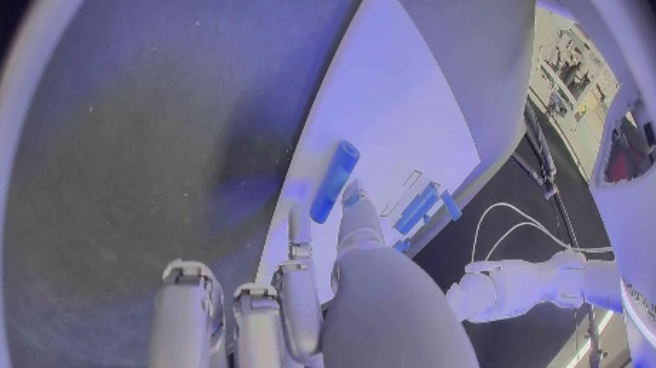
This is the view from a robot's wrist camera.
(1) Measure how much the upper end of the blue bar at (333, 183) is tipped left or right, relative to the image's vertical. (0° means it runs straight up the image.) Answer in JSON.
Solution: {"direction": "right", "degrees": 27}
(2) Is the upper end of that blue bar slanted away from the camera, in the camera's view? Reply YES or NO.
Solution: NO
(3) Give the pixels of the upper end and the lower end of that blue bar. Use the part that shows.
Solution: (352, 146) and (314, 220)
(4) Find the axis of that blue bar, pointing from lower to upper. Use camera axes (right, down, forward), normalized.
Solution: (0.44, -0.72, -0.53)
